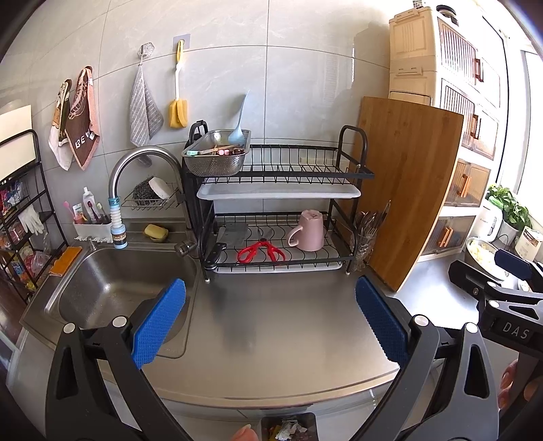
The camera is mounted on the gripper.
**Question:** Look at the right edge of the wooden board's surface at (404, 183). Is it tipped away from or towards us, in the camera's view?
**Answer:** towards

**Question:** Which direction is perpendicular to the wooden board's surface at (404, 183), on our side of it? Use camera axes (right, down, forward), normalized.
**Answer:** x=-0.93, y=0.08, z=-0.35

